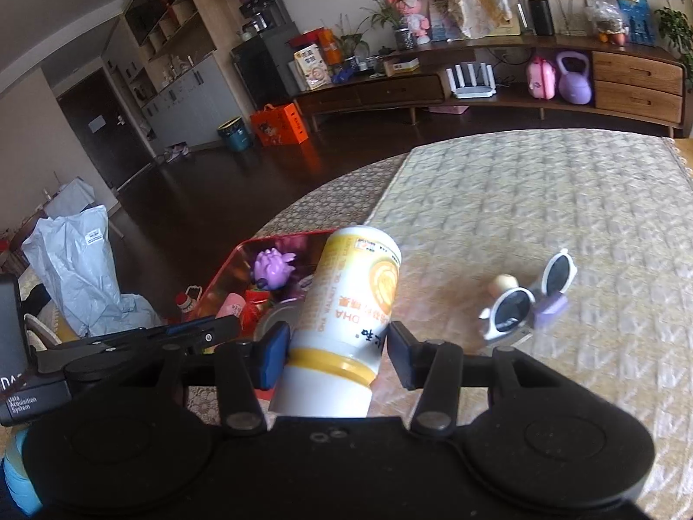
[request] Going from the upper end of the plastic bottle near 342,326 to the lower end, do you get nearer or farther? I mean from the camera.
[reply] Nearer
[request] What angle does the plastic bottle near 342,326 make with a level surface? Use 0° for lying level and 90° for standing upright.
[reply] 8°
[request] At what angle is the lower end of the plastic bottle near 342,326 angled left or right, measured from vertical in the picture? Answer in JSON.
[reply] {"direction": "left", "degrees": 15}
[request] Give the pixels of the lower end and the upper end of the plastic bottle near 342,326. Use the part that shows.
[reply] 315,425 and 368,226
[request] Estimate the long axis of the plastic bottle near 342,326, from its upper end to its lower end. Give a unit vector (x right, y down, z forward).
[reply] [-0.23, 0.81, -0.55]
